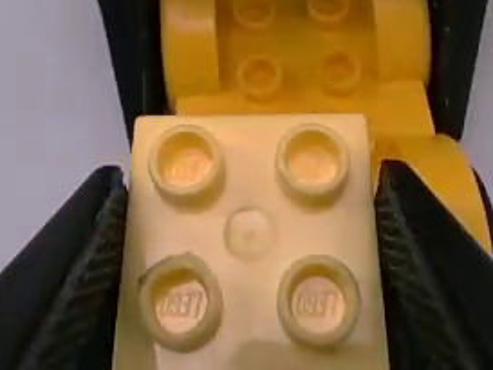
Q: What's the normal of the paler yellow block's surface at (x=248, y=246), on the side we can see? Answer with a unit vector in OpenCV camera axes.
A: [-0.05, -0.25, -0.97]
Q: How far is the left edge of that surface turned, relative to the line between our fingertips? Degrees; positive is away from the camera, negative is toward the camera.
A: 2
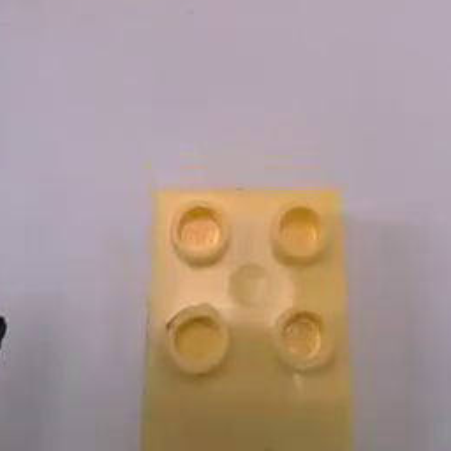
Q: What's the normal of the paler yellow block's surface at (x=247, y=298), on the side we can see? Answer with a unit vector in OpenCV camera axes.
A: [0.01, -0.17, -0.98]
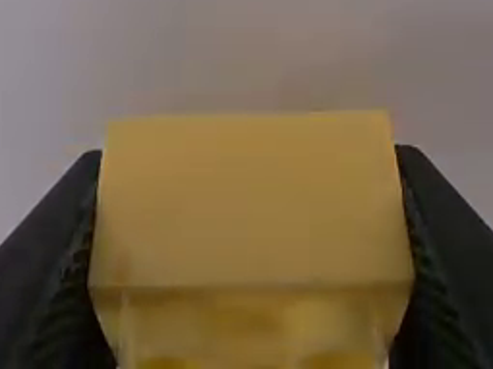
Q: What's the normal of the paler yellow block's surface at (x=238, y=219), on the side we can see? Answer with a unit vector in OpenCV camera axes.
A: [-0.04, -0.37, -0.93]
